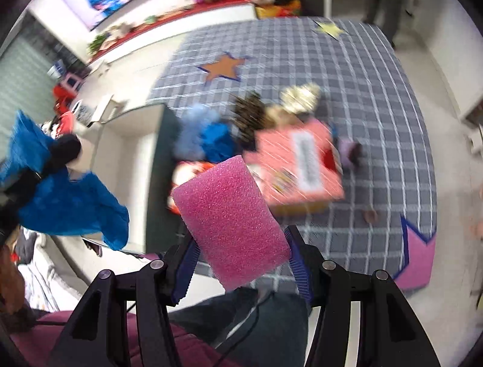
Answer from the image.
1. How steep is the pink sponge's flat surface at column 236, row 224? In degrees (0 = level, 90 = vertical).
16 degrees
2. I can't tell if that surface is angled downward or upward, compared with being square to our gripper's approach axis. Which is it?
up
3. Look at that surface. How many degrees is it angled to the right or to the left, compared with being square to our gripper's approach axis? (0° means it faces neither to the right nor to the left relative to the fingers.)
left by 2 degrees
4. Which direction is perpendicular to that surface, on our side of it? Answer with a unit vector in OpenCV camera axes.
[-0.05, -0.03, -1.00]
